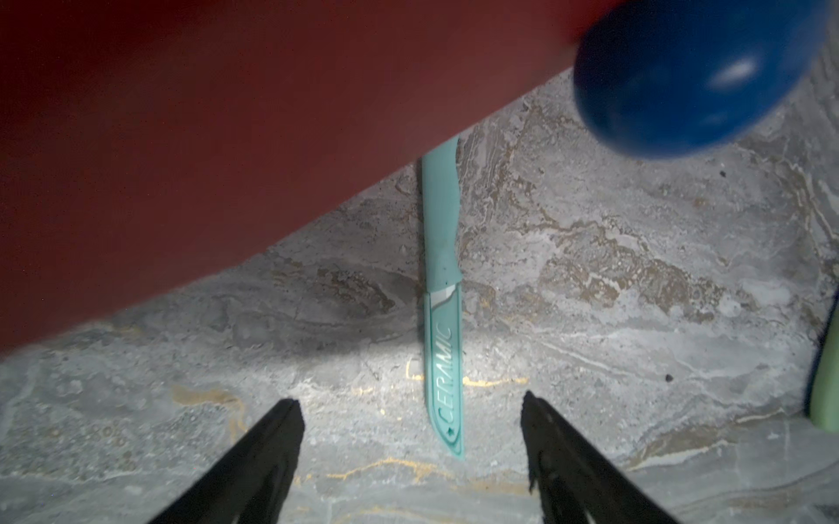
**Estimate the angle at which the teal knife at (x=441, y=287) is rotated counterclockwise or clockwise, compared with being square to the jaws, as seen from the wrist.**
Counterclockwise by 1 degree

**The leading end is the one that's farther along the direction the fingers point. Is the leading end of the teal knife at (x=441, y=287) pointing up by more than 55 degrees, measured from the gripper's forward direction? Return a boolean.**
True

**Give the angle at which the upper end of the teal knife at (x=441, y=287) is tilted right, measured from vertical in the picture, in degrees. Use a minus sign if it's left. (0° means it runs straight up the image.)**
-1

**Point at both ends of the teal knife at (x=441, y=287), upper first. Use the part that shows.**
(x=438, y=137) and (x=445, y=457)

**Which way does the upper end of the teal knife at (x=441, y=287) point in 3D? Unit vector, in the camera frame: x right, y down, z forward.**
[-0.02, -1.00, -0.06]

